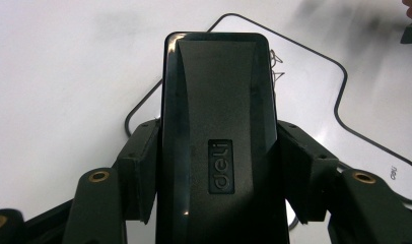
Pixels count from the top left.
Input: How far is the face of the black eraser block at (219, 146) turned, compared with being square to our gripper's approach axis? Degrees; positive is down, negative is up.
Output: -33
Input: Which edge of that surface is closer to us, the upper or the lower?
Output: Lower.
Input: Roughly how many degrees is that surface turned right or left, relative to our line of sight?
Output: 8 degrees right.
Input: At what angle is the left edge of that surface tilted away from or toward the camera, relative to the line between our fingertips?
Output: 2 degrees toward.
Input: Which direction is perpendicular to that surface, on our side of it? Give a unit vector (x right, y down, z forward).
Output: x=0.07, y=-0.27, z=-0.96
